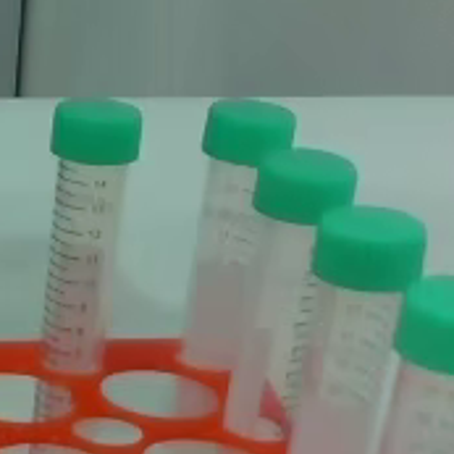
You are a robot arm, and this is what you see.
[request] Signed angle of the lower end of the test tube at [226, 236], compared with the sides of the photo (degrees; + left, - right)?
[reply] 5
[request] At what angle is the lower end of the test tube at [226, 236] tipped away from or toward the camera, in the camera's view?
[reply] 13 deg away.
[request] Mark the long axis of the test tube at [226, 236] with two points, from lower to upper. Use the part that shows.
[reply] [213, 370] and [239, 98]
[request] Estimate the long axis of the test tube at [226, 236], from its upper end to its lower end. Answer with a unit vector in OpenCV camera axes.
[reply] [-0.08, 0.97, 0.23]
